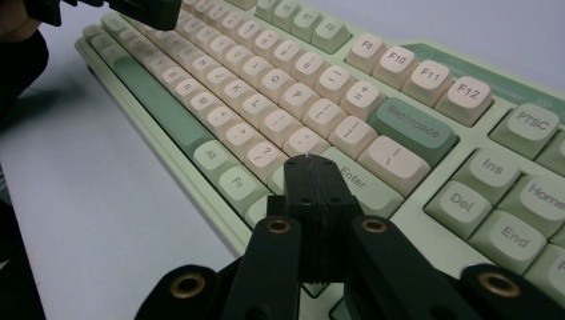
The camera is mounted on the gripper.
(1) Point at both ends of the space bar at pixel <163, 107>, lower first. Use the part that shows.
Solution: <203, 148> and <117, 59>
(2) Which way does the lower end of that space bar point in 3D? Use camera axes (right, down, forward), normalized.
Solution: (0.66, 0.56, -0.50)
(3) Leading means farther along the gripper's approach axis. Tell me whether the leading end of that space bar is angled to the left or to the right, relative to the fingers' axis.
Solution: left
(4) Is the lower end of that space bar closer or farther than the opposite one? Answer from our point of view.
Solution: closer
